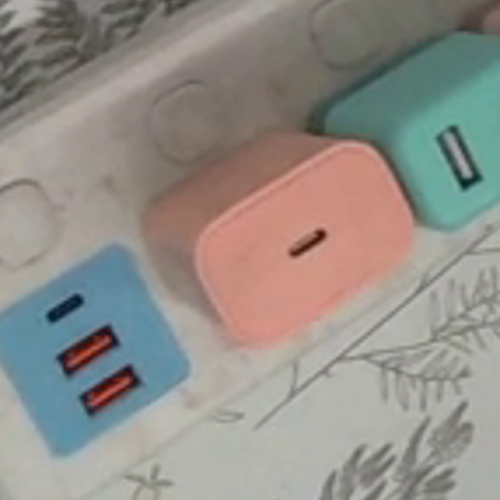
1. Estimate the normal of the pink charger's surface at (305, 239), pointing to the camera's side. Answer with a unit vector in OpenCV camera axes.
[0.31, 0.16, -0.94]
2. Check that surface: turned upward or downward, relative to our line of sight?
Downward.
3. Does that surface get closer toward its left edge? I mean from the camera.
Yep.
